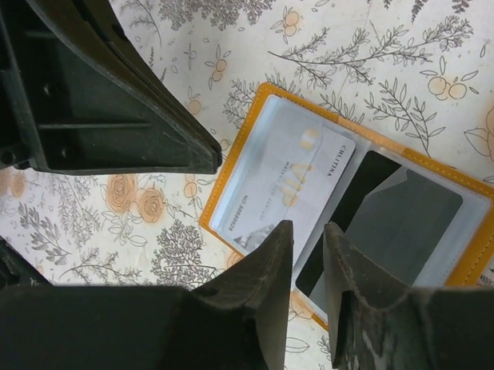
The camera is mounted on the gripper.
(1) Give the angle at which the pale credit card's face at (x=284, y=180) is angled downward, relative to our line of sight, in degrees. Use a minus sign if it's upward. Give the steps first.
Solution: Normal (right, down, forward): [-0.61, -0.10, -0.79]
Result: -7
